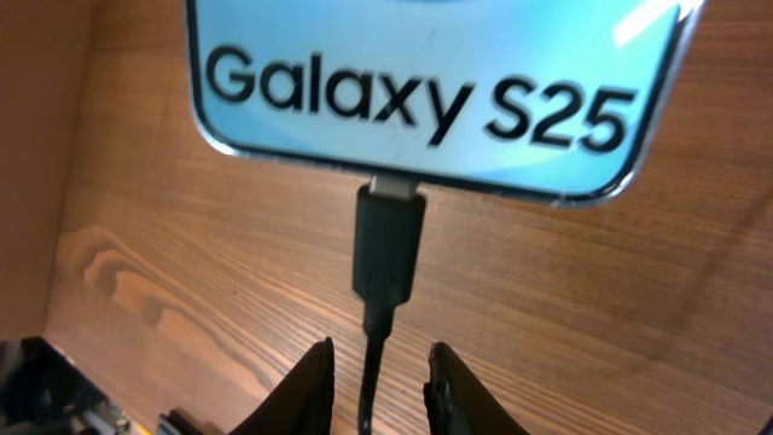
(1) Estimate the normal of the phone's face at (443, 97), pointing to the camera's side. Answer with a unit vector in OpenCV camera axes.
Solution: (-0.20, 0.35, -0.92)
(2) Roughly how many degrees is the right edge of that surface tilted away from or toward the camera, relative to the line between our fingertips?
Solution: Toward by 11°
